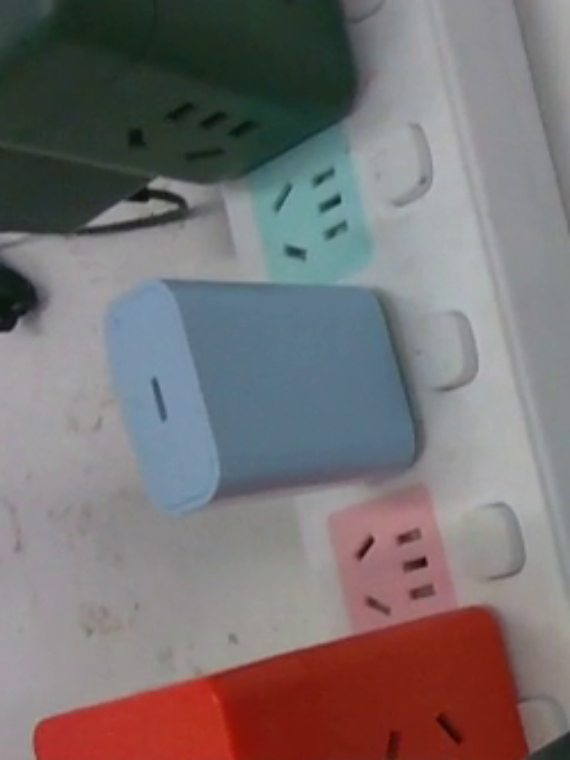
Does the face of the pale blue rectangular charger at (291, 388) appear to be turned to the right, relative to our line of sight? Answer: Yes.
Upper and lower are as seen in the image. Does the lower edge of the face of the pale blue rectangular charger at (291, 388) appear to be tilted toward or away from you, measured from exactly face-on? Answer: Toward.
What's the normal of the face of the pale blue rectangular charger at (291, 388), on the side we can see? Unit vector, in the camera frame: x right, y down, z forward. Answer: (0.50, -0.28, -0.82)
